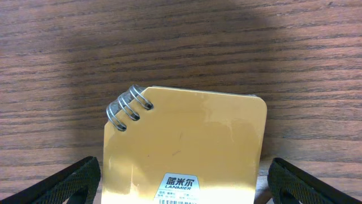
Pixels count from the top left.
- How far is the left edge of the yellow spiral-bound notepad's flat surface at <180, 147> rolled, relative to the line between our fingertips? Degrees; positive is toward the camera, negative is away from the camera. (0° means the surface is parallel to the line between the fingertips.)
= 0
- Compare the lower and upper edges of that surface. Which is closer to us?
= the upper edge
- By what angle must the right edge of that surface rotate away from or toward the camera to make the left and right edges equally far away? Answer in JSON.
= {"turn": "none", "degrees": 0}
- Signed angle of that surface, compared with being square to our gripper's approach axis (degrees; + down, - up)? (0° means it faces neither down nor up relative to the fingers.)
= -20
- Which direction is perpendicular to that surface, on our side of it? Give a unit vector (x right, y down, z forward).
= [0.00, 0.10, -0.99]
